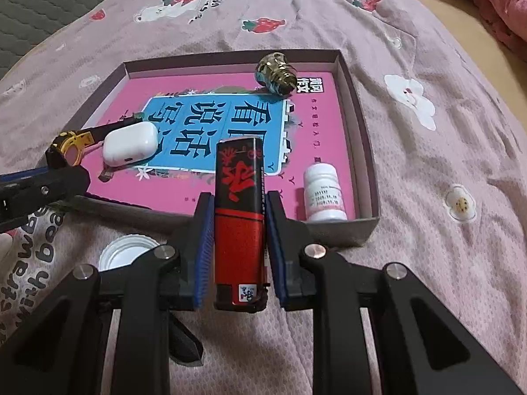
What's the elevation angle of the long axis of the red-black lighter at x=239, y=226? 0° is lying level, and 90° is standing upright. 18 degrees
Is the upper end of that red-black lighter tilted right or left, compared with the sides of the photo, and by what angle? left by 2 degrees
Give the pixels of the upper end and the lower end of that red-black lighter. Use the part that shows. x=235, y=137 and x=243, y=313
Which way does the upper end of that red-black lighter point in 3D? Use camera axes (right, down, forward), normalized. [-0.07, -0.98, 0.21]
